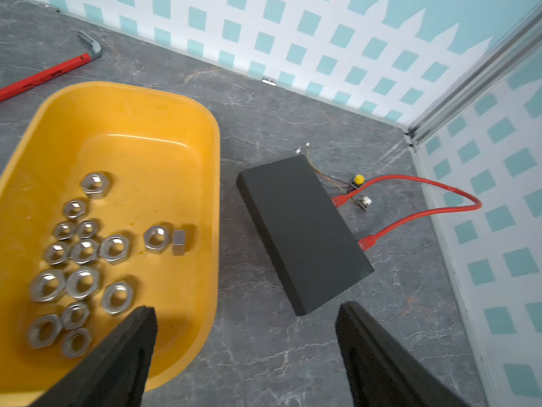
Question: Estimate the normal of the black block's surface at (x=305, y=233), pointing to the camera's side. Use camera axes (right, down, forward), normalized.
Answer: [0.35, -0.46, -0.81]

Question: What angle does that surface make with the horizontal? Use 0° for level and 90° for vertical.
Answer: 1 deg

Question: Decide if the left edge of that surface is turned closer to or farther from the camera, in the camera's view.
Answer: Closer to the camera

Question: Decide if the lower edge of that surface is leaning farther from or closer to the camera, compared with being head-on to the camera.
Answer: Closer to the camera

